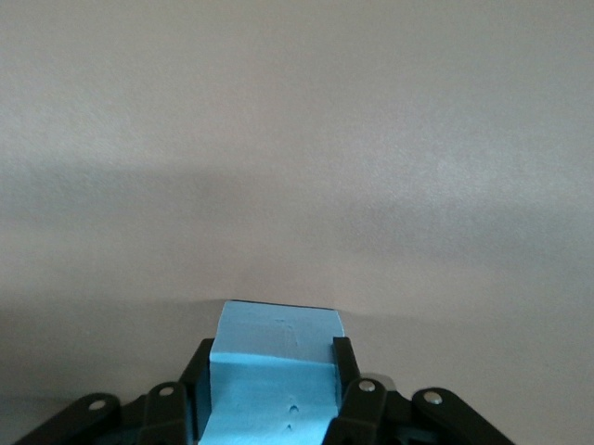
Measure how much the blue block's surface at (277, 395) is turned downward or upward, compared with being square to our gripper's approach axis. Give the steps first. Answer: Normal (right, down, forward): [0.04, 0.09, -1.00]
Fingers: [0.00, -0.11, 0.99]
Result: Up by 1 deg
